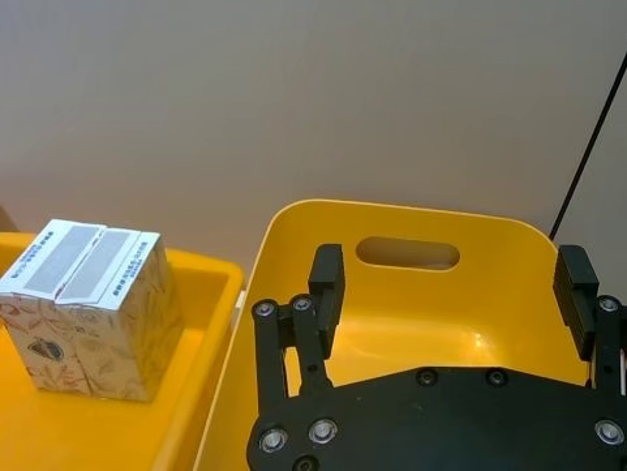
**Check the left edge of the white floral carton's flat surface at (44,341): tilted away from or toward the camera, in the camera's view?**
away from the camera

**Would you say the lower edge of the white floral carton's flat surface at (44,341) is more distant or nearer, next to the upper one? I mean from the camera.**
more distant

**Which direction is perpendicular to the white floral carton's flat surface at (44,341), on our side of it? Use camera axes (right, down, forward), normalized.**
x=-0.21, y=0.68, z=-0.70

